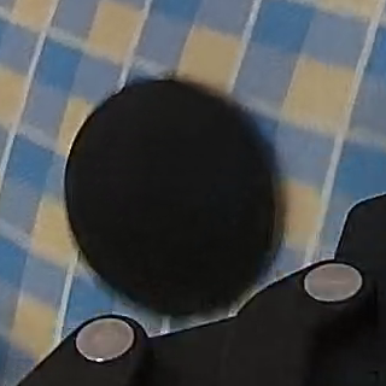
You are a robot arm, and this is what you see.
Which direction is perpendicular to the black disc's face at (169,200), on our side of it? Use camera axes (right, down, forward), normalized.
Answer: x=-0.48, y=0.01, z=-0.88
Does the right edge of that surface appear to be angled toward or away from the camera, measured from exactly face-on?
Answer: Toward
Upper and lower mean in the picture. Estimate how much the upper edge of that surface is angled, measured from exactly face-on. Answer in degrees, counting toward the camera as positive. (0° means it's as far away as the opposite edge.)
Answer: 1
